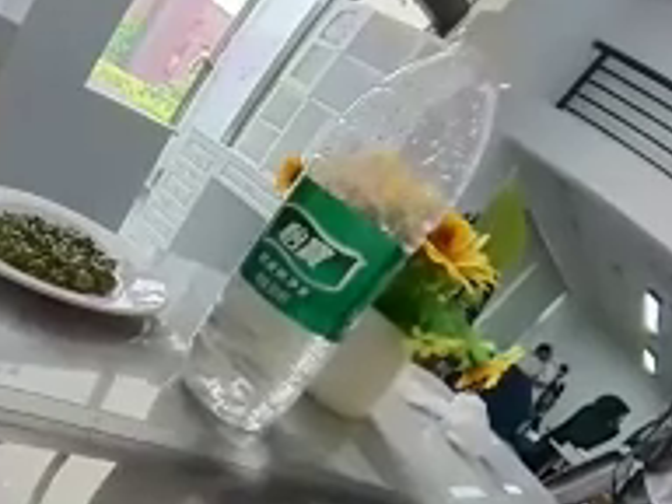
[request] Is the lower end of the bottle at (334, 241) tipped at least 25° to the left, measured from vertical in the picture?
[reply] Yep.
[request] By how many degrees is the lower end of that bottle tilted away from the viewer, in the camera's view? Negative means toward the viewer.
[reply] -1
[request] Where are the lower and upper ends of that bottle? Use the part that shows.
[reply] (209, 413) and (482, 60)
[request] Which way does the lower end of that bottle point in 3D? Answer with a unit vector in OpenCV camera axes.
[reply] x=-0.61, y=0.79, z=0.00
